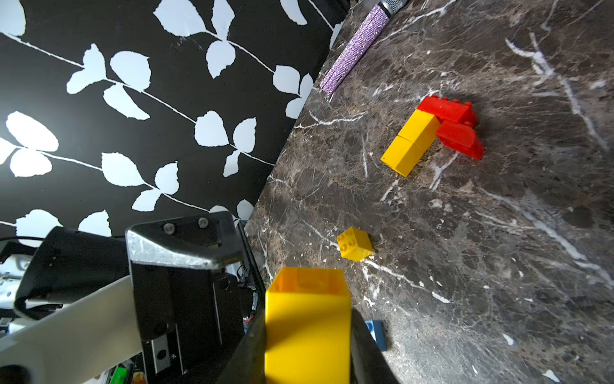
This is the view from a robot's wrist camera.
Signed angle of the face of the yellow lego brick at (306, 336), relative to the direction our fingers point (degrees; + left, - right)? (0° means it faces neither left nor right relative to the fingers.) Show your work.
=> Normal (right, down, forward): x=-0.06, y=-0.01, z=-1.00
Fingers: x=0.00, y=-0.43, z=0.90
Result: 4
